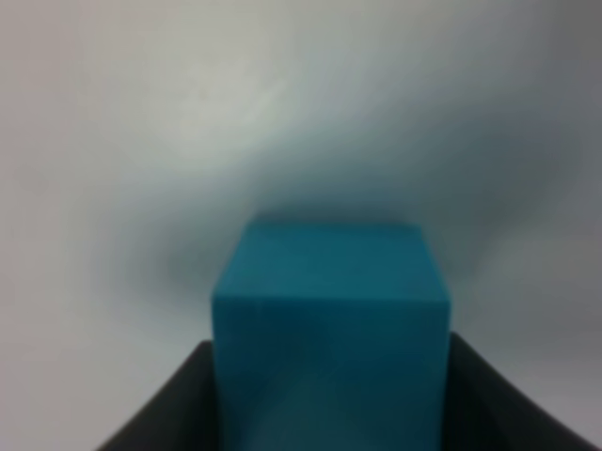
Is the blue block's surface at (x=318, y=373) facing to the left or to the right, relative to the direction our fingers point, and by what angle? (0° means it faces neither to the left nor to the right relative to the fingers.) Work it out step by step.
Normal (right, down, forward): [-0.04, 0.26, -0.96]
Fingers: [-0.01, -0.38, 0.93]
Result: 2 deg left
